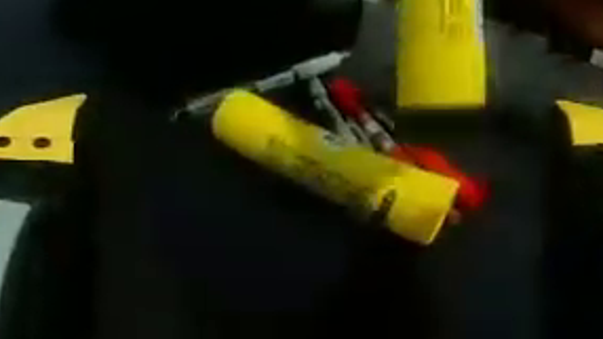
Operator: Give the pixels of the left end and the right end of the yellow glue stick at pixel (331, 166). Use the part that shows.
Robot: (219, 104) and (447, 216)
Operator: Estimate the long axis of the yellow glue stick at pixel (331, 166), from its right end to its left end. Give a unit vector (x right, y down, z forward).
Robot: [-0.80, -0.46, 0.37]
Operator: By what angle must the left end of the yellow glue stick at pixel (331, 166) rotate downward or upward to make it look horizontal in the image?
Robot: turn it 26° down
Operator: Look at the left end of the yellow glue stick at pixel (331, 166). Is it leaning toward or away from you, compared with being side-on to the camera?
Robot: away
